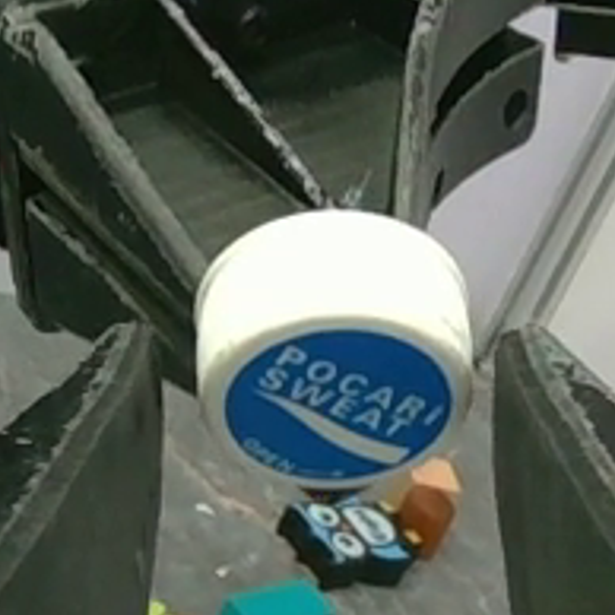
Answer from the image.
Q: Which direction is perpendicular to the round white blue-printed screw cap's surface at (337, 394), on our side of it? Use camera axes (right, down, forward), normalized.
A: [0.00, 0.72, -0.69]
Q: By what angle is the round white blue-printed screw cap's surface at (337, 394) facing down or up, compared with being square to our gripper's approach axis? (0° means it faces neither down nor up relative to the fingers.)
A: 10° up
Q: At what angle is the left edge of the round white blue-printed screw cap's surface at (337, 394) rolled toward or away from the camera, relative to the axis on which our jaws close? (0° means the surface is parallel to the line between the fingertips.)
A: 1° toward the camera
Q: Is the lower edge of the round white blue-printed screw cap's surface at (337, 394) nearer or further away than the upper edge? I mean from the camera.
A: further away
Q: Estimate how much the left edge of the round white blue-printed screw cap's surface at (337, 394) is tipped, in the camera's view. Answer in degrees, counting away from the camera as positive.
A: -1
